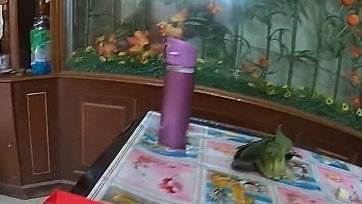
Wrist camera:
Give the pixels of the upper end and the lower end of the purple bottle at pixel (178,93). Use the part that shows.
(182,39) and (172,148)

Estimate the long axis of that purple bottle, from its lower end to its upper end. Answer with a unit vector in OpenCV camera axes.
x=0.12, y=-0.96, z=-0.24

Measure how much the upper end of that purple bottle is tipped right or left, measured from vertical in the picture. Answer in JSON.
{"direction": "right", "degrees": 5}

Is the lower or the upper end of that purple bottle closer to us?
The upper end.

